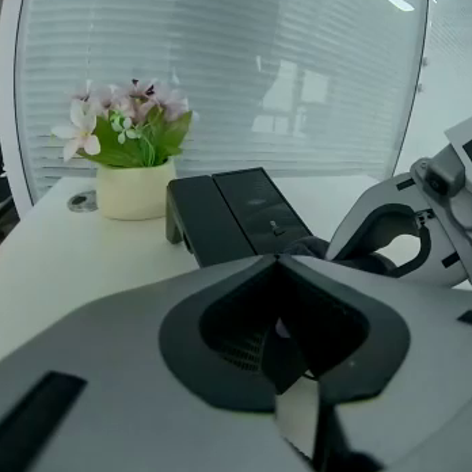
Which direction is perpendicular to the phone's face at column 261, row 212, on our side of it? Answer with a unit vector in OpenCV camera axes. (0.32, -0.47, -0.82)
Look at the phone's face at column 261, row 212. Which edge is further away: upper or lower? Upper
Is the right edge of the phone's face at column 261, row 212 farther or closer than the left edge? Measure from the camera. Farther
